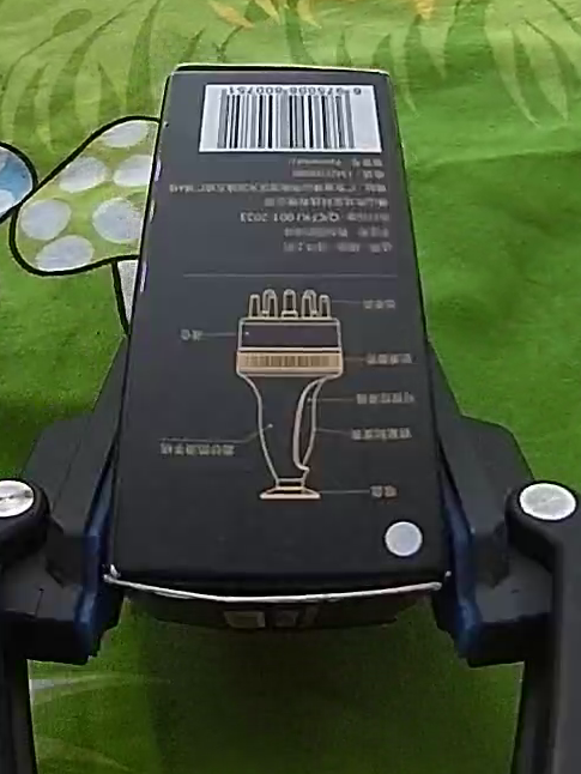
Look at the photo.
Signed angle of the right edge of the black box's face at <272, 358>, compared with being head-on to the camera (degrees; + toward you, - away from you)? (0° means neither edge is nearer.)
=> -1
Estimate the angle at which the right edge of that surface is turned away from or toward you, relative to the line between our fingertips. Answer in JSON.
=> {"direction": "none", "degrees": 0}
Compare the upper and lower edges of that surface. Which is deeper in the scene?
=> The upper edge.
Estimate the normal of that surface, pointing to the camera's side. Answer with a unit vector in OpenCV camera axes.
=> [0.04, -0.41, -0.91]
